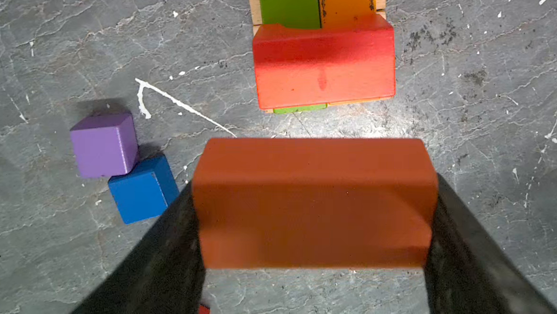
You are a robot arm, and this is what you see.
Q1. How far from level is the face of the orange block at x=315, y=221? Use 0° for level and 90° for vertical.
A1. 6°

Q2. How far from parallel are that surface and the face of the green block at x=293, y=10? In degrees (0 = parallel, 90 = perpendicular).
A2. 8°

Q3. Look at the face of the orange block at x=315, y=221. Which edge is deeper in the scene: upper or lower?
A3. the lower edge

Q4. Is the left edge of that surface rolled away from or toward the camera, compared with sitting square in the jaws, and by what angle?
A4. 0°

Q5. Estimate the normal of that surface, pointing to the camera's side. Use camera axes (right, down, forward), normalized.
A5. [-0.09, 0.63, -0.77]

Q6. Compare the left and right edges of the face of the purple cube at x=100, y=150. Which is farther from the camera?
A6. the left edge

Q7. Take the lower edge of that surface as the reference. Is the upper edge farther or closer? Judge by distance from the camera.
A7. closer

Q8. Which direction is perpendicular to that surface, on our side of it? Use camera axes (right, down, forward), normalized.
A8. [-0.07, 0.55, -0.83]

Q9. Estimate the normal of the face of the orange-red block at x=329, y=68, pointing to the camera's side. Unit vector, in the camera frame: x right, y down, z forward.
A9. [-0.06, 0.55, -0.83]

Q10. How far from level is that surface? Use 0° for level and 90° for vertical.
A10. 1°

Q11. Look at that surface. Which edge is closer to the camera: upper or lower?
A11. the upper edge

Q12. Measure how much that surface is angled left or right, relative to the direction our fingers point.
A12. right by 2°

